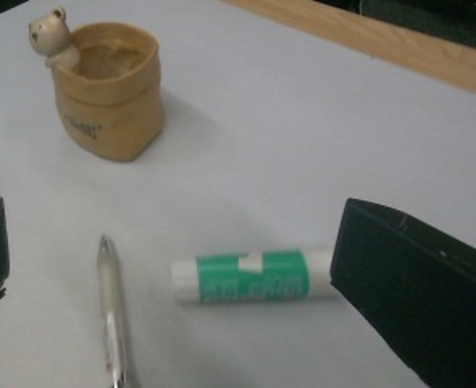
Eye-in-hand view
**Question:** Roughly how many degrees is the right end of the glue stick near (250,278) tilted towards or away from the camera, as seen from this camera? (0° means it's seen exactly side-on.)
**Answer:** Away by 12 degrees

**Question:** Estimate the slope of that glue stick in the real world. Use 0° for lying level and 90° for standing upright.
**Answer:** 1 degree

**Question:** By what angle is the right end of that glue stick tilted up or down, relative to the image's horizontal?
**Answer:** Up by 5 degrees

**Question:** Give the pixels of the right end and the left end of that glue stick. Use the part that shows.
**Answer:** (337,271) and (172,284)

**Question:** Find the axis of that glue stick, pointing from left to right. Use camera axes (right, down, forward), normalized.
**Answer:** (0.98, -0.10, 0.19)

